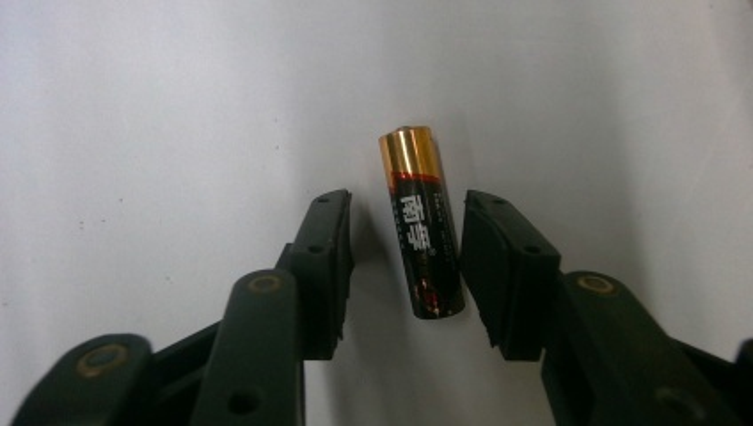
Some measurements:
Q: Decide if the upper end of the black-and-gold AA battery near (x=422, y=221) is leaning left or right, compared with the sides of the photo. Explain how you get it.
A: Ends: upper (x=402, y=128); lower (x=443, y=317)
Result: left
